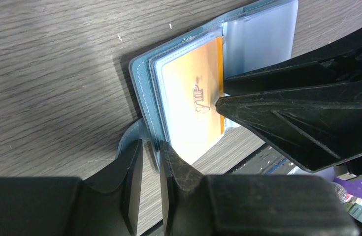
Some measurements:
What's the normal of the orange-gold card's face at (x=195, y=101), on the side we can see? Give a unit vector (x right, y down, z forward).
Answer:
x=0.67, y=0.35, z=-0.66
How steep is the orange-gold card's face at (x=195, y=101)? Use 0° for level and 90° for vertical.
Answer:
3 deg
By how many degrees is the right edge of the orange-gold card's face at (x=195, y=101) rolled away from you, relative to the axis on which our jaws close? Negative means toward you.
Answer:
35
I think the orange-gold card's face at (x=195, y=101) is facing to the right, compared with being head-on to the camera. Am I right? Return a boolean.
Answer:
true
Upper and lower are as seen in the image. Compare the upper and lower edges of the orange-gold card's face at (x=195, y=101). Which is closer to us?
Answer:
upper
